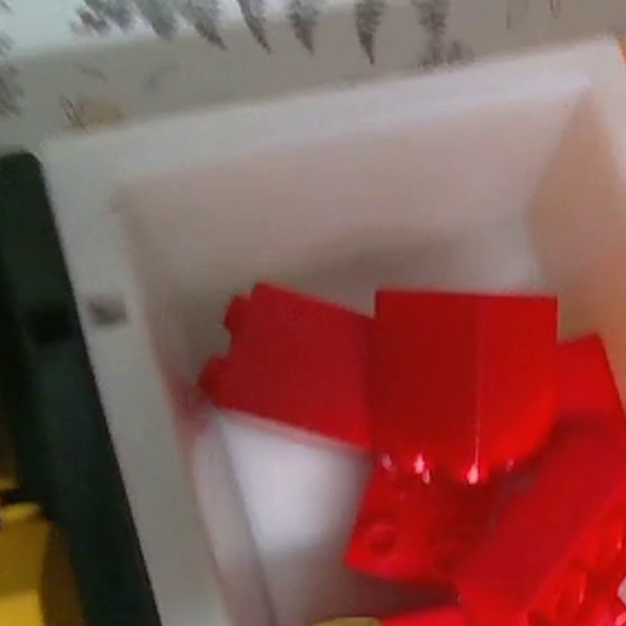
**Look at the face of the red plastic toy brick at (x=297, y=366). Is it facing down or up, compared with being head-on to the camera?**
Up

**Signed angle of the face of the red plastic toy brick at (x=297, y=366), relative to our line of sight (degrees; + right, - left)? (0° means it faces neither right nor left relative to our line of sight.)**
-4

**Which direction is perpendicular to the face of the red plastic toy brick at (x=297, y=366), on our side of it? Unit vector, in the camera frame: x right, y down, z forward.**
[-0.05, -0.25, -0.97]

